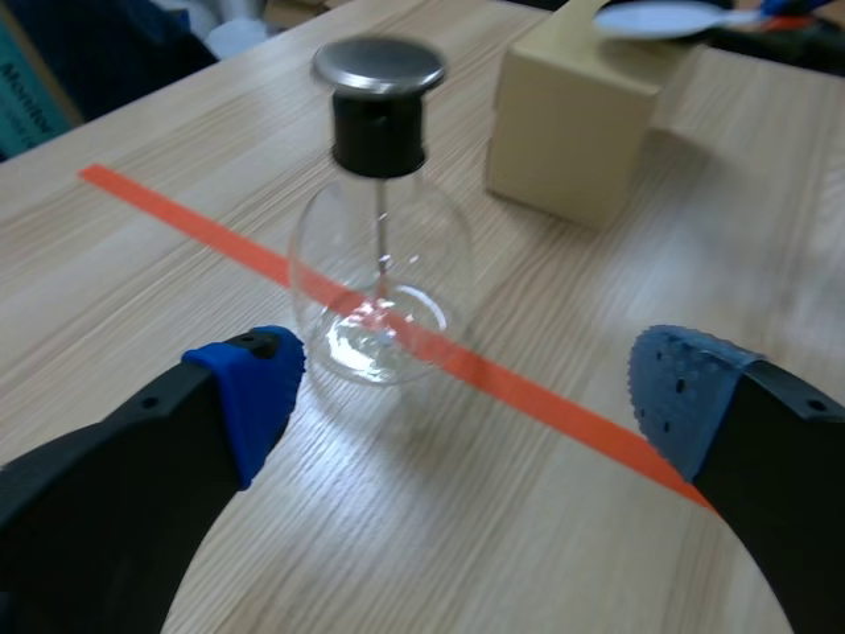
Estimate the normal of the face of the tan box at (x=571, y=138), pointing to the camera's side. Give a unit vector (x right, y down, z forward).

x=-0.50, y=0.62, z=-0.60

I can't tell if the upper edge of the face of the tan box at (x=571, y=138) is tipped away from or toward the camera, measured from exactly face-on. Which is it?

Toward

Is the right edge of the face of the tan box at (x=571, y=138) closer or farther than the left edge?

Closer

